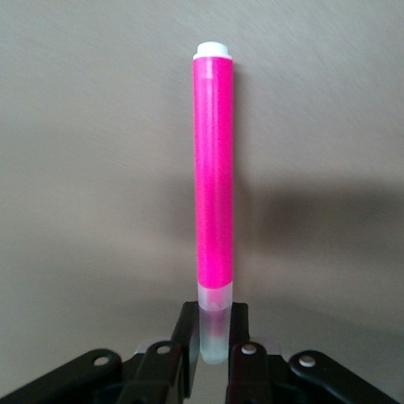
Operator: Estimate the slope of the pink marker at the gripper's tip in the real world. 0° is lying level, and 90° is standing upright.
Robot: 1 degree.
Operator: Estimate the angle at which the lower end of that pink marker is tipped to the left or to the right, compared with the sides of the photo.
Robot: 1 degree right.
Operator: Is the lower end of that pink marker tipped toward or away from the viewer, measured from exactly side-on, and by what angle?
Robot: 15 degrees away.
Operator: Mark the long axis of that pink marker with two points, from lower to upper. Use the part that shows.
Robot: (215, 363) and (212, 42)
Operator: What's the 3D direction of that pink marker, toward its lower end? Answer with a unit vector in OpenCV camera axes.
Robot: (0.02, 0.98, 0.21)
